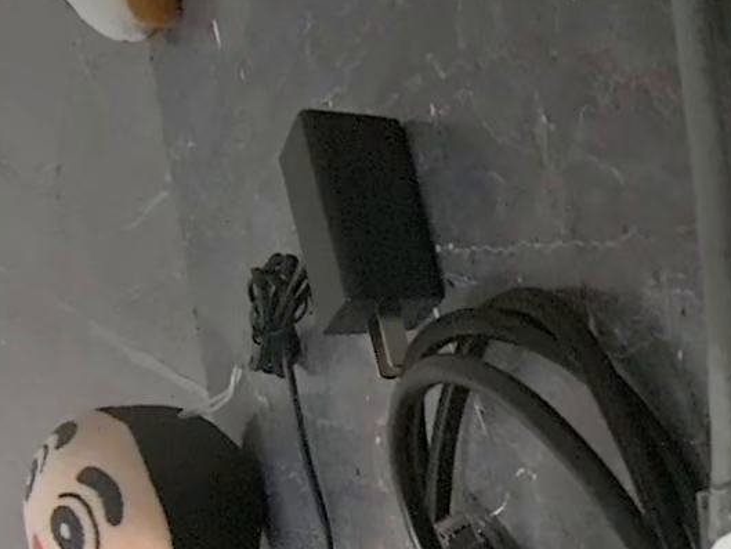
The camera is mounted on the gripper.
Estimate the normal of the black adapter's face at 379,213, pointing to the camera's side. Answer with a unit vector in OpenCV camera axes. [0.15, -0.32, -0.93]
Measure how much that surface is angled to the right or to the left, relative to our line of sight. 11 degrees right
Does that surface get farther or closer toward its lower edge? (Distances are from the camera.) closer
